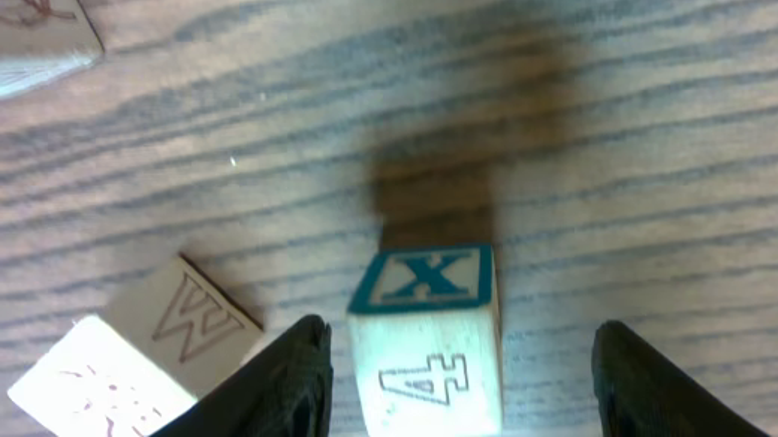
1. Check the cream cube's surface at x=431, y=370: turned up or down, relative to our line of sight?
down
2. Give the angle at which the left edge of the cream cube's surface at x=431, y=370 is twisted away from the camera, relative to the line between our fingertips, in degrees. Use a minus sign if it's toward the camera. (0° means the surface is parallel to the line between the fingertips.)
1
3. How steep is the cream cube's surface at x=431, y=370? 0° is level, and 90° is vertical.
6°
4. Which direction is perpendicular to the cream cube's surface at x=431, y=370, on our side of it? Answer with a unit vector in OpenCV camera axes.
[-0.19, 0.27, -0.95]
